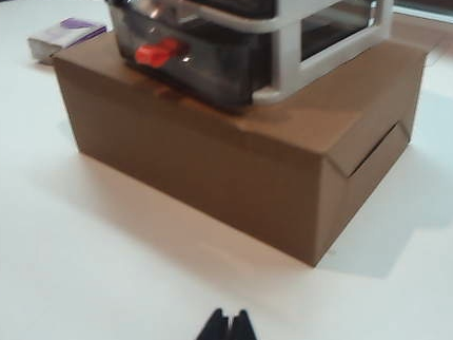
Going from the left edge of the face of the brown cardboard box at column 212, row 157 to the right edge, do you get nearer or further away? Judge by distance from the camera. nearer
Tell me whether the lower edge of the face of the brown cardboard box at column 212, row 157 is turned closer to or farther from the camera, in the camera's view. farther
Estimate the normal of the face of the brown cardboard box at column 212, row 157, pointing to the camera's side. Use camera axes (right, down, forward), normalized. [-0.62, 0.49, -0.61]
